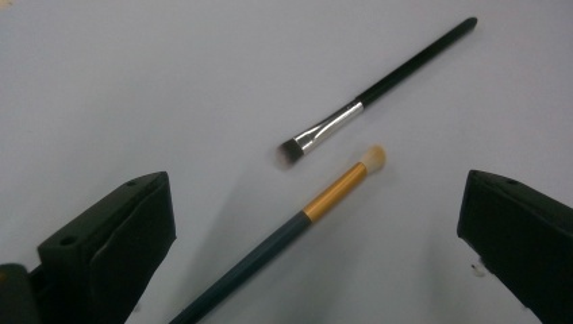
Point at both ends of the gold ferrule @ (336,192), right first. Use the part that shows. (365,167) and (308,216)
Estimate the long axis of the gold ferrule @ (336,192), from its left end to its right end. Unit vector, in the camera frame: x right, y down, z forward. (0.76, -0.60, 0.24)
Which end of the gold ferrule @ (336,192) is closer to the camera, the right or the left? left
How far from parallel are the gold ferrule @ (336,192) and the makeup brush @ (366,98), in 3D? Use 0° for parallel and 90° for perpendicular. 2 deg
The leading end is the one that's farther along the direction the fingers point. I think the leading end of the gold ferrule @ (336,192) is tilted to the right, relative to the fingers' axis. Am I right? yes
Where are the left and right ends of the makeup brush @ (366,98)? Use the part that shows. (279,161) and (476,19)
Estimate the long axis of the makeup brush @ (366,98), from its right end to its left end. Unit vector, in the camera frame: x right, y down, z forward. (-0.79, 0.57, -0.23)
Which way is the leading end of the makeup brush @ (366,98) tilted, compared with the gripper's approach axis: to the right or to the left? right
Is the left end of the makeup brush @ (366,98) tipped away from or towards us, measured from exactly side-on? towards
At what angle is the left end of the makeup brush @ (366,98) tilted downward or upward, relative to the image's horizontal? 36 deg down
